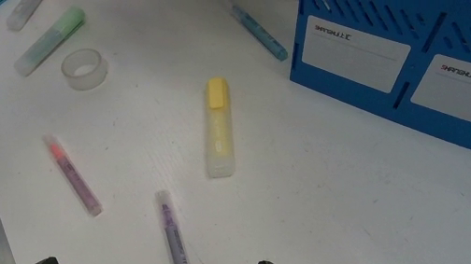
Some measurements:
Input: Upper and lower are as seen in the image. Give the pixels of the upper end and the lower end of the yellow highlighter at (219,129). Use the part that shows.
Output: (217,78) and (221,177)
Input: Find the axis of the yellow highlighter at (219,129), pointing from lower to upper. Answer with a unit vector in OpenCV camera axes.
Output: (-0.07, -0.81, 0.58)
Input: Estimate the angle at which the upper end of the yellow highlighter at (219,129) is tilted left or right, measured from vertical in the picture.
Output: Left by 3°.
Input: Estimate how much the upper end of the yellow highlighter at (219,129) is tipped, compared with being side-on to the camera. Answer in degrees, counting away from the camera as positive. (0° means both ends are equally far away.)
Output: 37
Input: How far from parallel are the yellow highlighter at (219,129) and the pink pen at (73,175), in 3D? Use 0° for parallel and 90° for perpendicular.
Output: 35°.
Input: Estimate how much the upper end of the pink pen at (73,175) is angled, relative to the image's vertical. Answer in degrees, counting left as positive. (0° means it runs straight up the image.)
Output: 33
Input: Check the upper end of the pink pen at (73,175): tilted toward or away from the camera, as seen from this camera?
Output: Away.
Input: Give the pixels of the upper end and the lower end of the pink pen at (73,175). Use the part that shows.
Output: (46,134) and (98,214)
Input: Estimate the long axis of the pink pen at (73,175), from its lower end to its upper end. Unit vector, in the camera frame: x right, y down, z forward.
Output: (-0.62, -0.57, 0.53)
